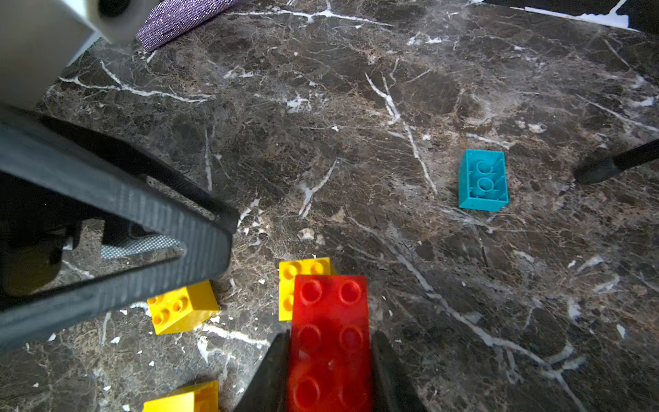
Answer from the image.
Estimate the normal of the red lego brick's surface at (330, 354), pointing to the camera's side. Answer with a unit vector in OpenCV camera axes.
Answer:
x=0.05, y=-0.55, z=-0.83
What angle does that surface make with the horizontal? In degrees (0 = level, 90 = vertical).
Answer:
14°
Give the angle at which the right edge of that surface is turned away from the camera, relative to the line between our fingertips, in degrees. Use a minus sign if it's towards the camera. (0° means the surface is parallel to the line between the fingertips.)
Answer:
2
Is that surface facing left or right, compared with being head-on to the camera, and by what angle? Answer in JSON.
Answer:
{"direction": "right", "degrees": 3}
